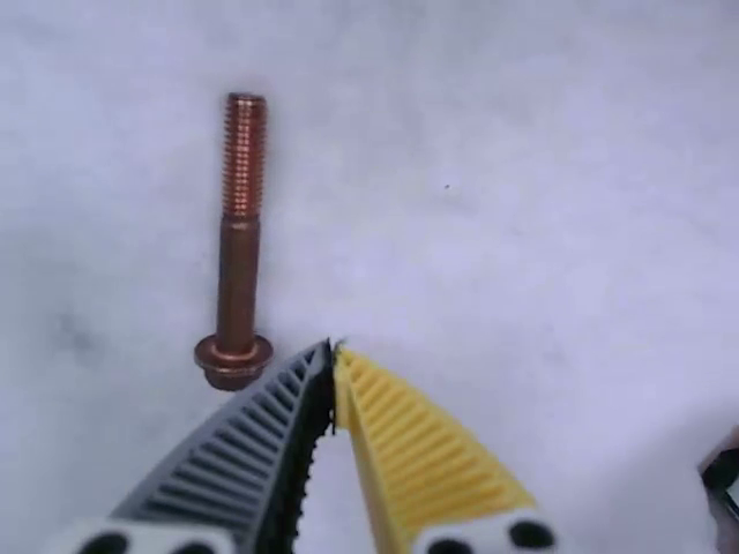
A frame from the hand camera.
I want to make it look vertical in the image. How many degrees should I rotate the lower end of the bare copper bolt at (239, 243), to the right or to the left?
turn it 3° right
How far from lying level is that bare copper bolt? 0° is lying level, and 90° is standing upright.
2°
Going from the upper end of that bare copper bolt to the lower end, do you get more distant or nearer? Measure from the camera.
more distant
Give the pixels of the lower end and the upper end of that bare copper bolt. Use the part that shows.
(231, 389) and (247, 94)
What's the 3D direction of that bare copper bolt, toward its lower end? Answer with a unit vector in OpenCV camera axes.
[-0.15, 0.90, 0.41]
